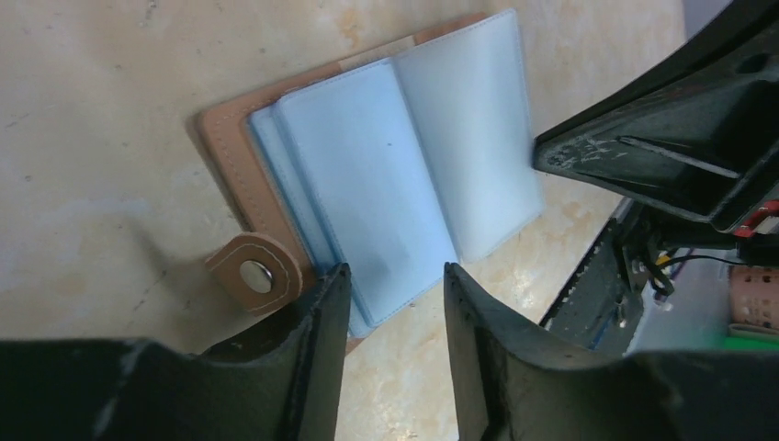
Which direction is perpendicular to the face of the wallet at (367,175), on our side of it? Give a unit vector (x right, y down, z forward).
x=0.53, y=0.12, z=-0.84
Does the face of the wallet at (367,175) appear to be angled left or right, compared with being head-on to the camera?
right
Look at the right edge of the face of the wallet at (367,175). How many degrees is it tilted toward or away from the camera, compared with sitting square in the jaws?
33 degrees away
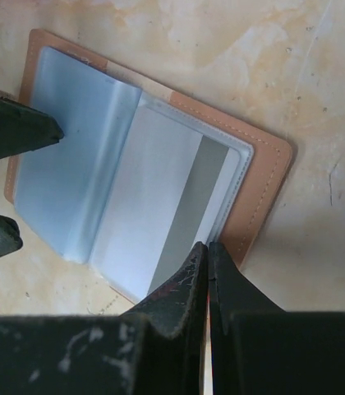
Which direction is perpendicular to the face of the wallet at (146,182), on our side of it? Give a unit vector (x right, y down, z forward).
x=-0.55, y=0.10, z=-0.83
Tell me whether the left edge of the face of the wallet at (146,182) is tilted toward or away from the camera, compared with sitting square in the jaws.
away
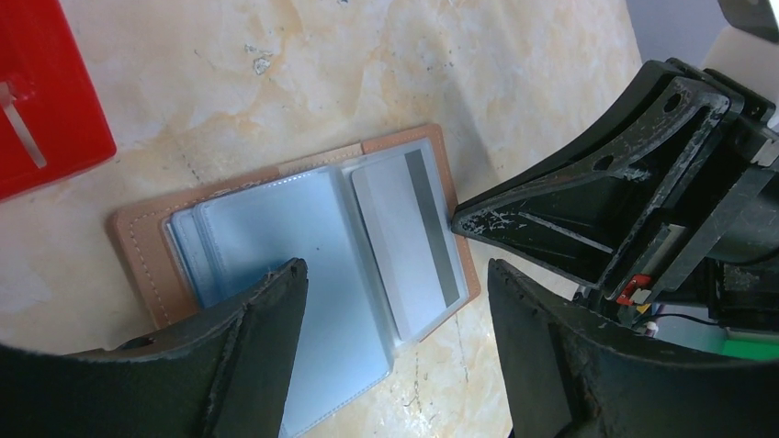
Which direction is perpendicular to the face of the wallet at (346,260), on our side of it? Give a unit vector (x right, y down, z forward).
x=0.64, y=-0.05, z=-0.77
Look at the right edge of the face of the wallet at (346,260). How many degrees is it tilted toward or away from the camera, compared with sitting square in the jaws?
40 degrees away
